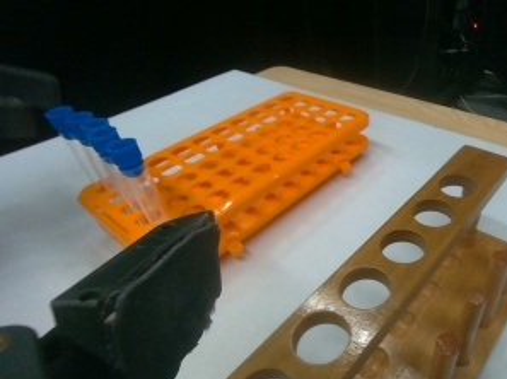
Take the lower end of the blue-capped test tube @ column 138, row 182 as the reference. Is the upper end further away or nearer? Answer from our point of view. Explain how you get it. Ends: upper column 119, row 139; lower column 156, row 222
Axis, lower to upper (right, down, forward): [-0.12, -0.73, -0.67]
Result: nearer
